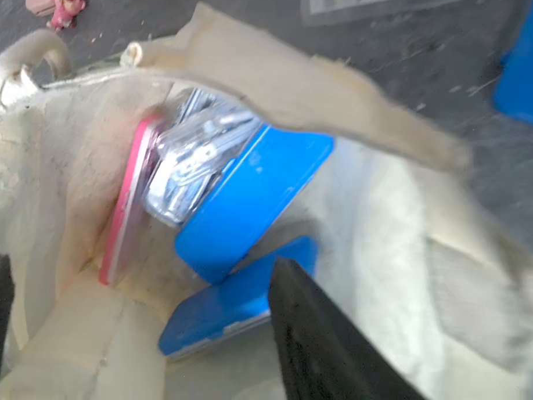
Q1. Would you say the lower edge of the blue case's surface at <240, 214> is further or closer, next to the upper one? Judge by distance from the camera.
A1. further

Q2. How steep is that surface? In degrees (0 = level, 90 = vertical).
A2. 37 degrees

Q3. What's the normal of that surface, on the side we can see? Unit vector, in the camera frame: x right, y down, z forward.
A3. [-0.01, 0.55, -0.84]

